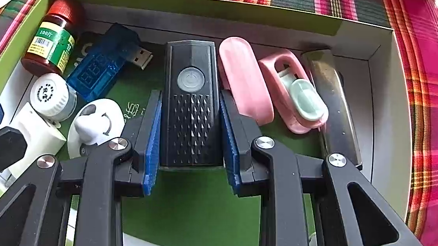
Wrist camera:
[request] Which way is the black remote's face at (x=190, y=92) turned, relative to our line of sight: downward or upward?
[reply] up
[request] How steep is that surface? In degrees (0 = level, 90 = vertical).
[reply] 2 deg
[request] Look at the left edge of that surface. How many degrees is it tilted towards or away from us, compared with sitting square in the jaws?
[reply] 5 deg away
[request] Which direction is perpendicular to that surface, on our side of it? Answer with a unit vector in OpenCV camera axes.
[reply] x=0.03, y=-0.25, z=-0.97
